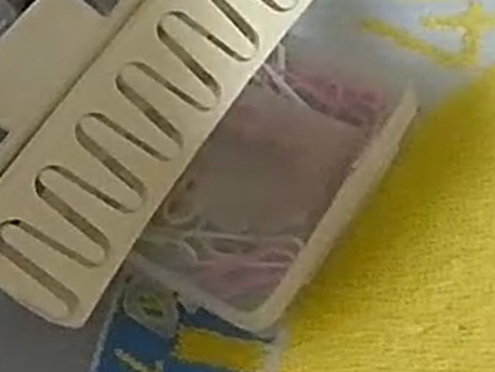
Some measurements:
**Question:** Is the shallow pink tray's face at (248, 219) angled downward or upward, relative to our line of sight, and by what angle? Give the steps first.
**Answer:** Normal (right, down, forward): x=-0.29, y=-0.37, z=-0.88
Result: 21° upward

